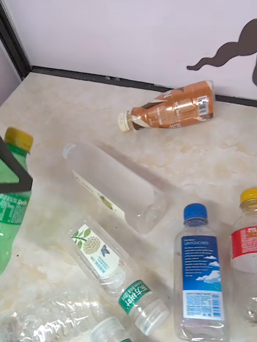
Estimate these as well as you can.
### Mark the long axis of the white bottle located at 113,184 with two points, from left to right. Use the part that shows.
65,146 and 159,220

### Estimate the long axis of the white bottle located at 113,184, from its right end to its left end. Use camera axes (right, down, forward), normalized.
[-0.71, -0.48, 0.52]

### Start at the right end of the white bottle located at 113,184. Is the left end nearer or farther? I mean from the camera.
Farther.

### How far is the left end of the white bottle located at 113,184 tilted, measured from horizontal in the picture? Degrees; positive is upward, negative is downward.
39

